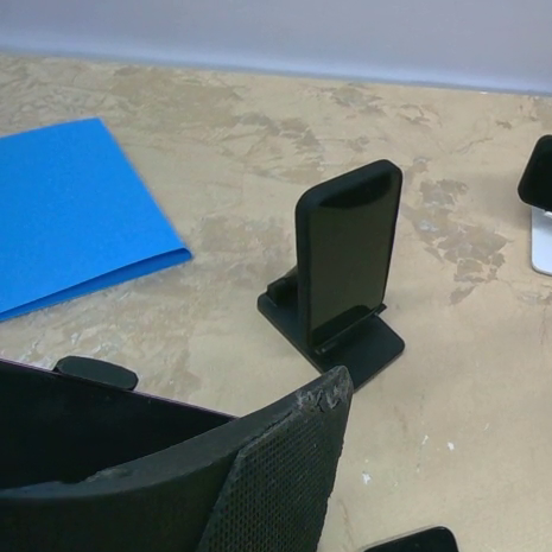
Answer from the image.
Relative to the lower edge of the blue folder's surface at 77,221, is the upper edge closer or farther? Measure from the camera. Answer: farther
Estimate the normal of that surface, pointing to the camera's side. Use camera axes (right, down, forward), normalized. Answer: [-0.05, -0.53, -0.85]
